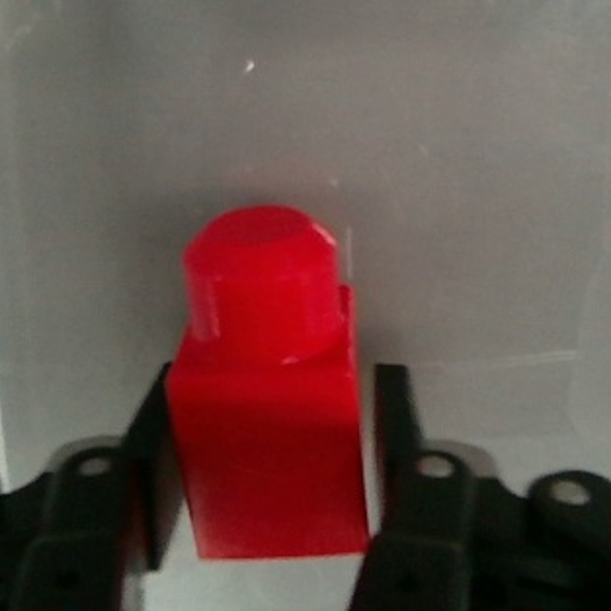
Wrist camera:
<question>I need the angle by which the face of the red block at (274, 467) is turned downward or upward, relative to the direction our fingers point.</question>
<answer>9° down</answer>
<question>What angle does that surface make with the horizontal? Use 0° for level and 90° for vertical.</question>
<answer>4°</answer>
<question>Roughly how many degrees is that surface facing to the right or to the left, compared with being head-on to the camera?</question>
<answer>3° left</answer>
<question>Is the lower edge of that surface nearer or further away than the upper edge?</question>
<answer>further away</answer>
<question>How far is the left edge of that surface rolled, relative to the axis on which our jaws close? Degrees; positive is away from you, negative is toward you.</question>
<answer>-1</answer>
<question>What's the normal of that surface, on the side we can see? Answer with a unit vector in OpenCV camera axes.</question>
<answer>x=-0.01, y=0.43, z=-0.90</answer>
